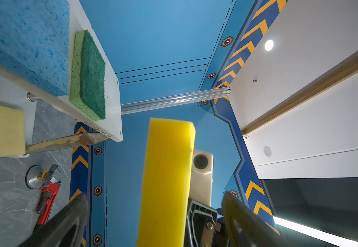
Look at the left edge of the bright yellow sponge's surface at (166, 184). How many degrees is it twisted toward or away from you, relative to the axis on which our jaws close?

6° away.

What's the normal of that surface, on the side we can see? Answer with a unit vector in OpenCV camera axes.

(0.07, -0.13, -0.99)

